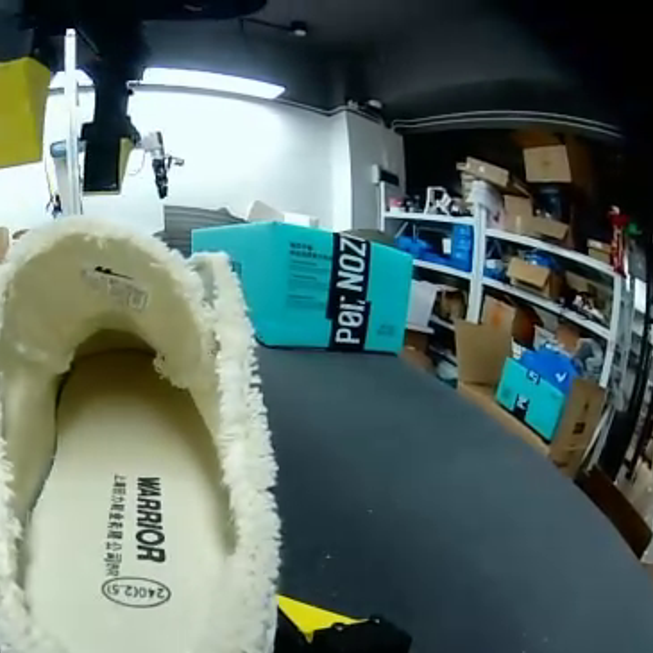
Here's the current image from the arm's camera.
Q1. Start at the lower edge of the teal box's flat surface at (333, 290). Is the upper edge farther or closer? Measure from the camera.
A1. Closer

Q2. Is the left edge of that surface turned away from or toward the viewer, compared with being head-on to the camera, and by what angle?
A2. Toward by 36 degrees

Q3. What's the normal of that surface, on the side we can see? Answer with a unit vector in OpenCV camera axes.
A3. x=0.56, y=0.23, z=-0.80

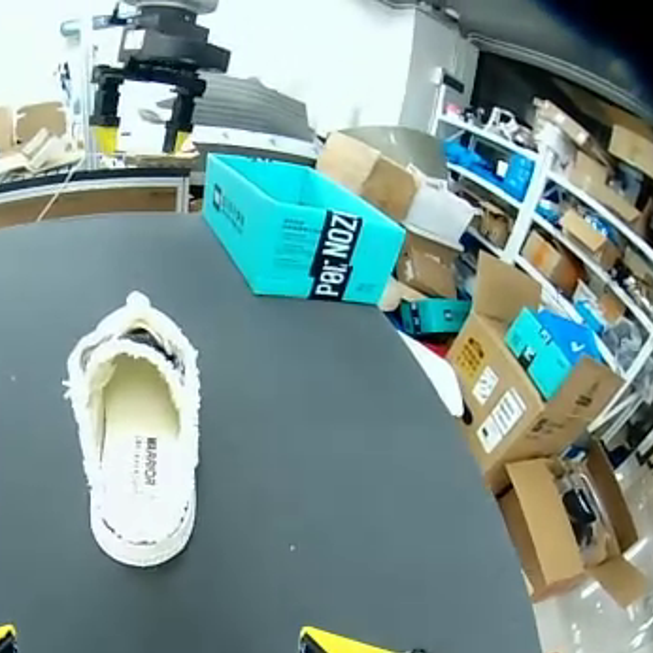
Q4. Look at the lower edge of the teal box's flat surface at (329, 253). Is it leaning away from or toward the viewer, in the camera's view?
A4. Away

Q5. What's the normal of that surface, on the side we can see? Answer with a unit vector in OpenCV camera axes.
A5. x=0.41, y=0.59, z=-0.70

